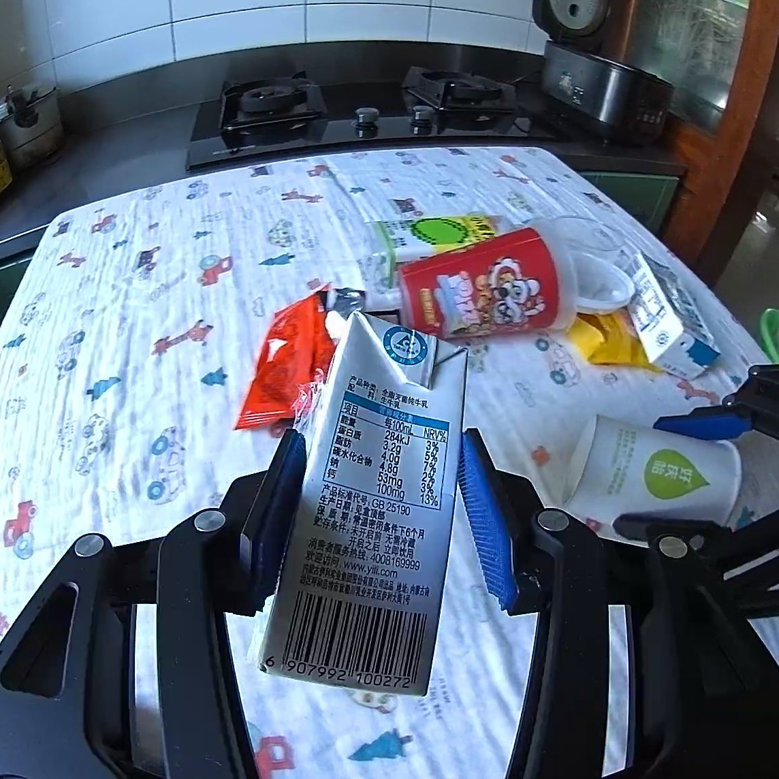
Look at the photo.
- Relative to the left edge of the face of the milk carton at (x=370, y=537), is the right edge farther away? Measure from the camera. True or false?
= true
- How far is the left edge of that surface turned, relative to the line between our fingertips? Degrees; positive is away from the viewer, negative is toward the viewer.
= -17
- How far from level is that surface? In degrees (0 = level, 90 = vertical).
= 17°
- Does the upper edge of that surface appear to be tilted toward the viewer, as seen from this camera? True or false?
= false
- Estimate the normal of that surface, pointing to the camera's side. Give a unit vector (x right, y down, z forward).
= [0.32, -0.48, -0.82]
